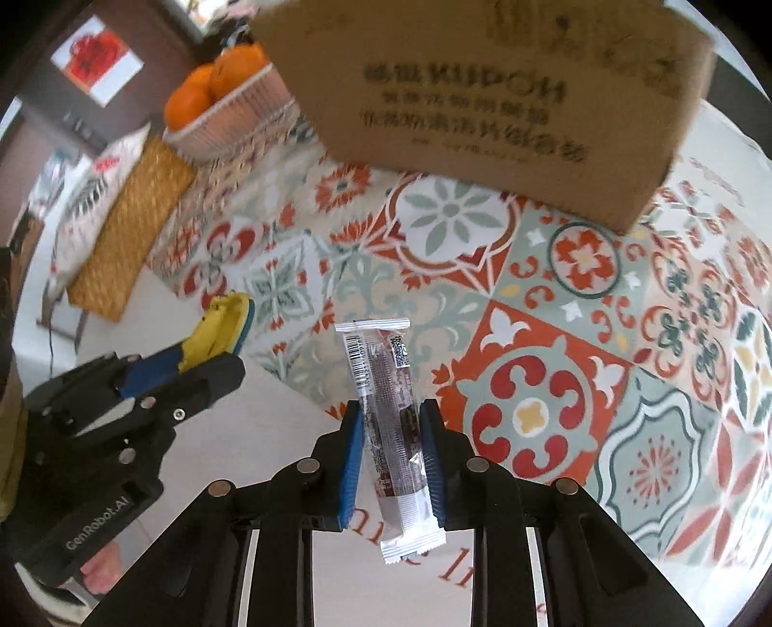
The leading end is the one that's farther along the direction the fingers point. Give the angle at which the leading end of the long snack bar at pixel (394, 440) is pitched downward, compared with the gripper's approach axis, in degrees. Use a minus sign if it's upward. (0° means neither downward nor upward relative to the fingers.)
-66

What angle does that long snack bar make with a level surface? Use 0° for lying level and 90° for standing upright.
9°

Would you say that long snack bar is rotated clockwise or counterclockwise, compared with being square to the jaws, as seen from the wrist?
CCW

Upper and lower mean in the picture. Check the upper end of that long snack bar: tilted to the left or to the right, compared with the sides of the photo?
left

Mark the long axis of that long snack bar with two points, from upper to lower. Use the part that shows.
(369, 319) and (420, 558)

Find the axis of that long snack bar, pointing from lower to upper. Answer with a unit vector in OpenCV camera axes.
[-0.20, -0.95, 0.22]

